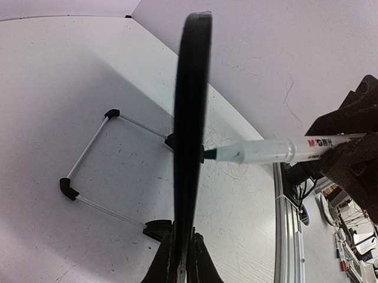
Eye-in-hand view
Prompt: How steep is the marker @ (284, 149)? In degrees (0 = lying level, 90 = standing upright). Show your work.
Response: Ends: right (365, 137); left (204, 159)
Axis, left to right (right, down, forward): x=0.98, y=-0.08, z=0.17
Up: x=0.61, y=-0.58, z=-0.54
Result: 33°

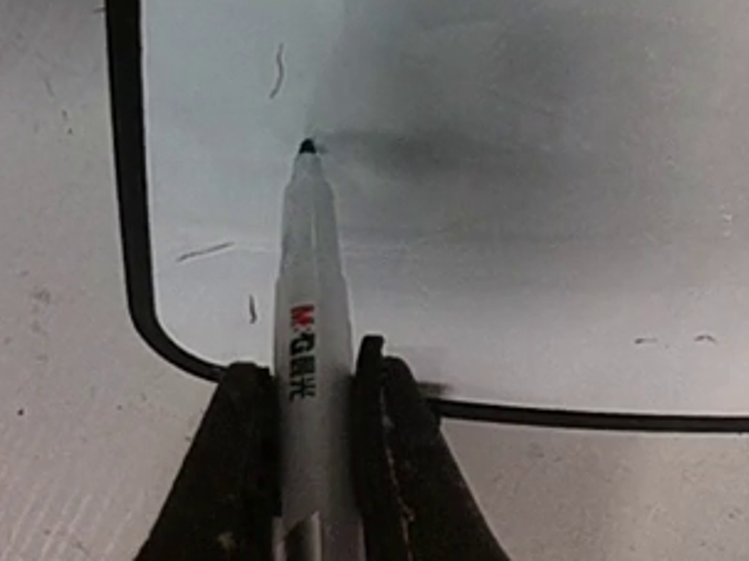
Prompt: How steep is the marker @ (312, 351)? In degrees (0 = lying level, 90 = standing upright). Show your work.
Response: Ends: lower (317, 560); upper (306, 142)
Axis, upper to lower (right, down, forward): x=0.08, y=0.61, z=-0.79
Up: x=0.02, y=-0.23, z=-0.97
Result: 39°

